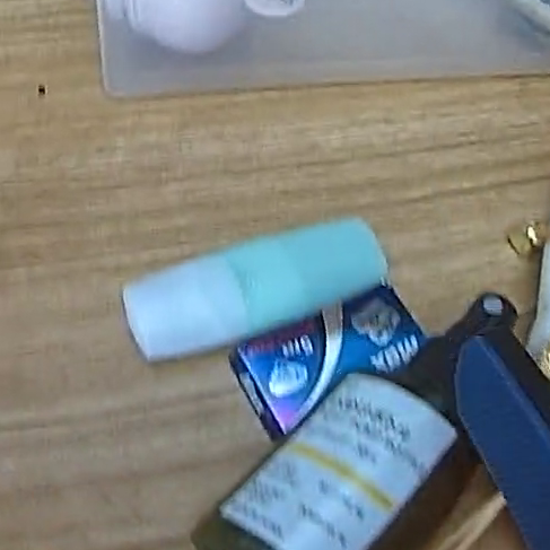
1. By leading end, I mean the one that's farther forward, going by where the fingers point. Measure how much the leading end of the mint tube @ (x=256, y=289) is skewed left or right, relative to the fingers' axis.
right by 69 deg
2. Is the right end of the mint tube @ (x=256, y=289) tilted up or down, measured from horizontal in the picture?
up
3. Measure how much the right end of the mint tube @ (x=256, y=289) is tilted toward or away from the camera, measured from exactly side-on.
away from the camera by 21 deg
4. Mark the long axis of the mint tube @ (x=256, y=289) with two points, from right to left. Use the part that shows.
(x=383, y=246) and (x=128, y=328)
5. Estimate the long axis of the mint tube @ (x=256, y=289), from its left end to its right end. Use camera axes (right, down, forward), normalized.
(0.89, -0.28, 0.37)
